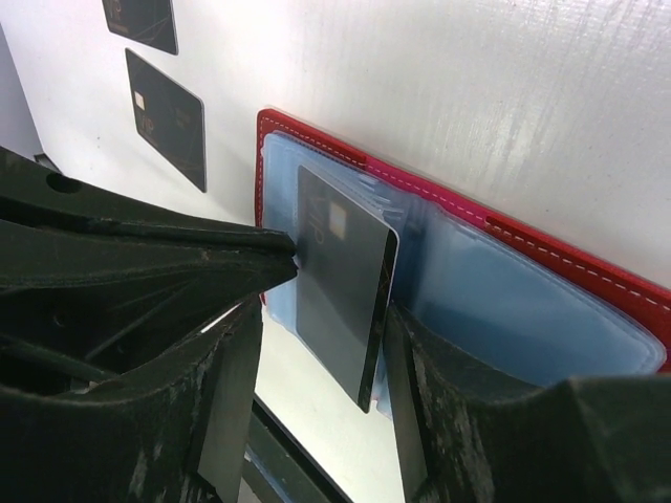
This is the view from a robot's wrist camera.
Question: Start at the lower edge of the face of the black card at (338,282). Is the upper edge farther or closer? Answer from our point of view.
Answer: closer

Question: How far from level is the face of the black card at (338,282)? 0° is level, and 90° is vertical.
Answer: 5 deg

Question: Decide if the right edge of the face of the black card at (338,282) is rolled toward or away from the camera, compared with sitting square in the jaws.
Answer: toward

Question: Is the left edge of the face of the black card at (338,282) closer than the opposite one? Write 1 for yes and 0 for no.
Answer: 0

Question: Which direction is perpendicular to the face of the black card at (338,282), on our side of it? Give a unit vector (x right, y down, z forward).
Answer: x=-0.77, y=0.31, z=-0.56

